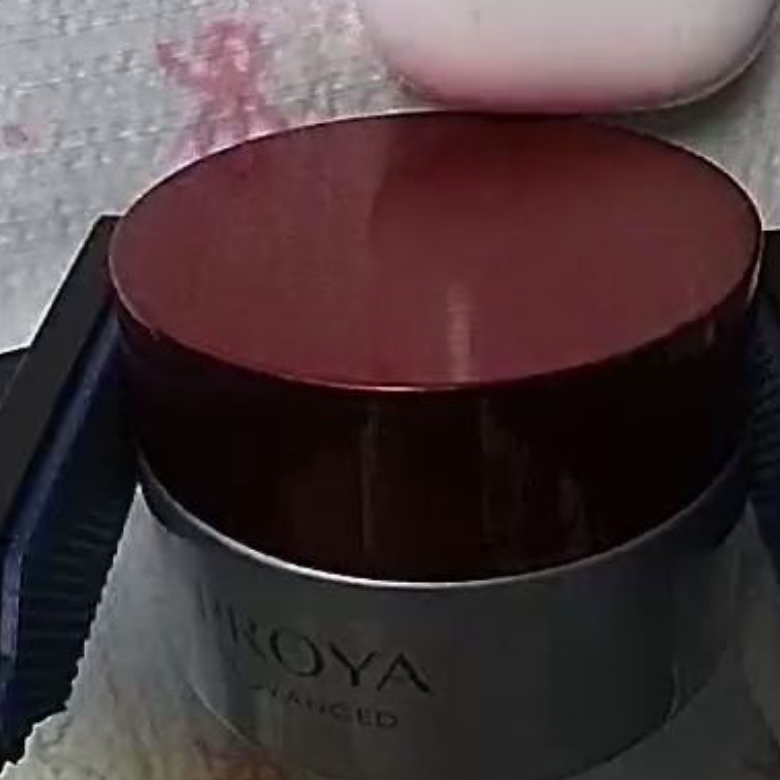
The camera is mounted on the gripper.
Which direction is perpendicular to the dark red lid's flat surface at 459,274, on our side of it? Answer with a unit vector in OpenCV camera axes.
x=-0.04, y=-0.83, z=-0.55

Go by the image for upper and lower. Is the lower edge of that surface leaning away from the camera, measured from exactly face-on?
No

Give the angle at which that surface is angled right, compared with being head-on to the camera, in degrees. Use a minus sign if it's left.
-2

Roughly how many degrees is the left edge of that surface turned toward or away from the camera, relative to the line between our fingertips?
2 degrees away from the camera

